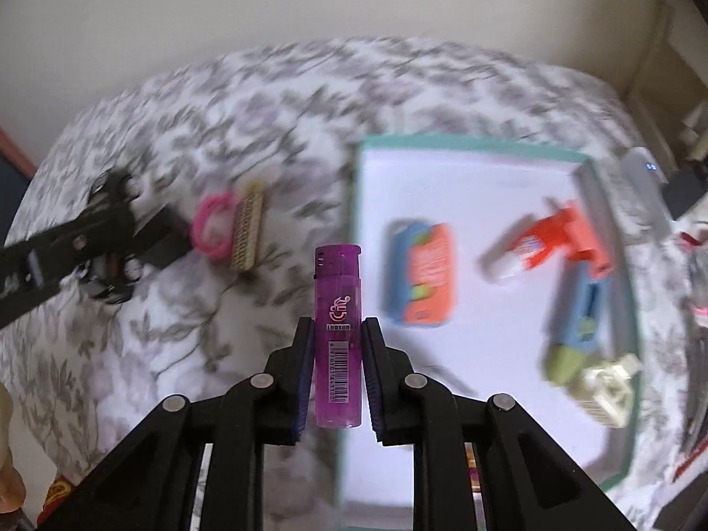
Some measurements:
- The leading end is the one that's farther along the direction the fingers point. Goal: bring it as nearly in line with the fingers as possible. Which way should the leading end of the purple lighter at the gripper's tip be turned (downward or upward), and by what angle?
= Turn it down by 63°.
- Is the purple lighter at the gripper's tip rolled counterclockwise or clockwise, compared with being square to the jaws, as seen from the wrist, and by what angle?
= CCW by 1°.
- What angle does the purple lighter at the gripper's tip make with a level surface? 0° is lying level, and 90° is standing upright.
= 11°.
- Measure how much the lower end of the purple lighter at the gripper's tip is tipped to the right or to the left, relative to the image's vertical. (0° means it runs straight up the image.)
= Right by 1°.
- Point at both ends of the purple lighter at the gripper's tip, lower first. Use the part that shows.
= [338, 428] and [336, 244]
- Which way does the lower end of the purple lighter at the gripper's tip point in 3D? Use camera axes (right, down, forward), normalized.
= (0.02, 0.99, -0.16)
